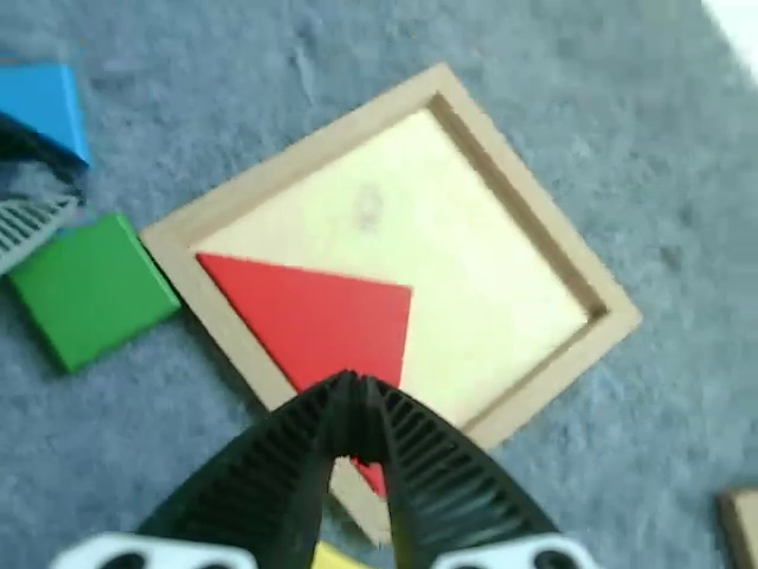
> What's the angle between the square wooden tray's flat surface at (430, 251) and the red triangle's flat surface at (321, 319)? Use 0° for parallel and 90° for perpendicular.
3°
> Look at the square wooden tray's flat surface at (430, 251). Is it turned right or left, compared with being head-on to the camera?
Right
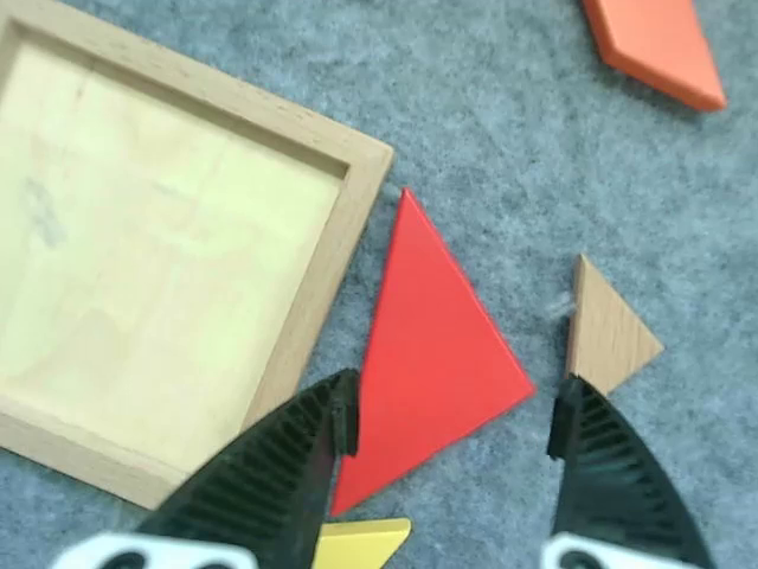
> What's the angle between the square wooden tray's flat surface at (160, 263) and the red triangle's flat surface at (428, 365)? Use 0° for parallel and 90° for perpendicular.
2°
